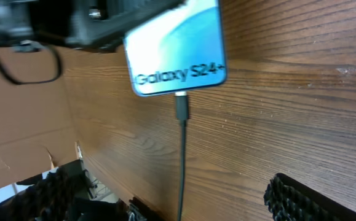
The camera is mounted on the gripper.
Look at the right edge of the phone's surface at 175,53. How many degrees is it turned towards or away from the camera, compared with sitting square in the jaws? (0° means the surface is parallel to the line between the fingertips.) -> 8 deg towards.
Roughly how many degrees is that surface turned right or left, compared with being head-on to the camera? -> 8 deg left.
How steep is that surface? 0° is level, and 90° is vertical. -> 38 deg.
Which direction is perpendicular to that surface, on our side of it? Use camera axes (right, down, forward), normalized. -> x=-0.13, y=0.16, z=-0.98
